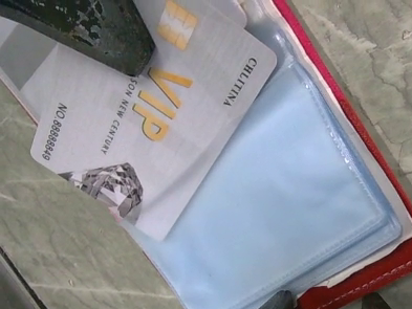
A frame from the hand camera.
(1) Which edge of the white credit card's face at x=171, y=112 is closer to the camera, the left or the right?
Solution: Right.
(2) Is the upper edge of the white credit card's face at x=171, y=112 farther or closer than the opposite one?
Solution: Closer.
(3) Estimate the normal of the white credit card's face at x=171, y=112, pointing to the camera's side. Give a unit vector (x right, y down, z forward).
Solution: (-0.50, 0.22, -0.84)
